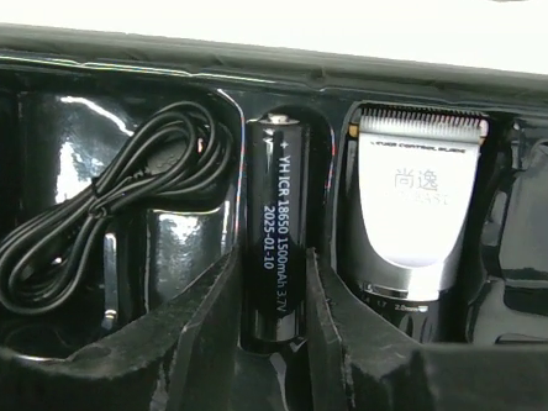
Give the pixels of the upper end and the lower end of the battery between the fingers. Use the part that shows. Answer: (x=276, y=114) and (x=273, y=343)
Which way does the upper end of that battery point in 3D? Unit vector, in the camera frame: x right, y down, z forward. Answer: (0.02, -0.96, -0.27)
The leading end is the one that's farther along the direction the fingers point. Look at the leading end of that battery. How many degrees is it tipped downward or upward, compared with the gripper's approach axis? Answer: Upward by 55°.
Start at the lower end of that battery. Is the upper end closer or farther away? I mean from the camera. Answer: Closer.
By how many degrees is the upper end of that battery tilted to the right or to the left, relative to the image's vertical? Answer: To the right by 1°.
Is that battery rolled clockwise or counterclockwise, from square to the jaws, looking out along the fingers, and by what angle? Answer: Clockwise by 2°.
